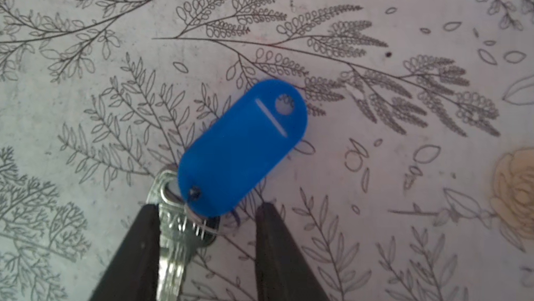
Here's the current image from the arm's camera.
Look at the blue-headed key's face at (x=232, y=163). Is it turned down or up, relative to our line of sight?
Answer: down
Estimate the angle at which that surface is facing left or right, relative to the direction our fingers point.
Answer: 2° left
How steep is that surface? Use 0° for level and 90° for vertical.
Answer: 2°
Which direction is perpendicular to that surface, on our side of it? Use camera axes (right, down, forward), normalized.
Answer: [0.13, 0.21, -0.97]
